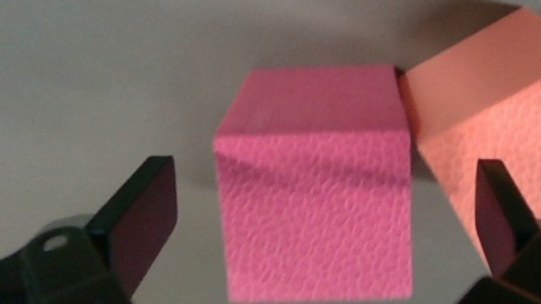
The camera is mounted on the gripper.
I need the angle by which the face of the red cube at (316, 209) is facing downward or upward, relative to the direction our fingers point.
downward by 5 degrees

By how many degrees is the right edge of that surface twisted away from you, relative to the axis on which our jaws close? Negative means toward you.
0

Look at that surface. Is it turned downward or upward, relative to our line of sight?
downward

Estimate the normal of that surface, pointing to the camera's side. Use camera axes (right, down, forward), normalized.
[-0.14, 0.46, -0.88]

